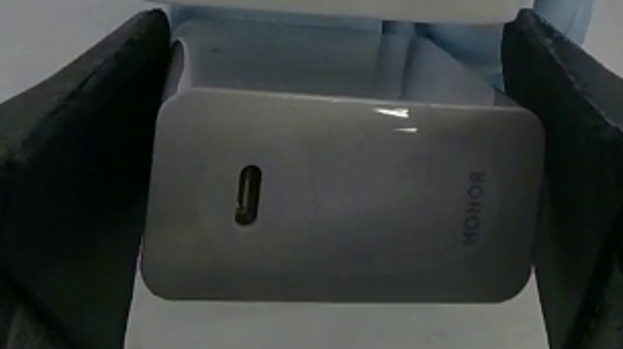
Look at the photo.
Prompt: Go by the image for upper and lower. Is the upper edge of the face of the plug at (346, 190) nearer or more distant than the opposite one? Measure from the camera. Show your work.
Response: Normal (right, down, forward): (0.08, 0.30, -0.95)
Result: nearer

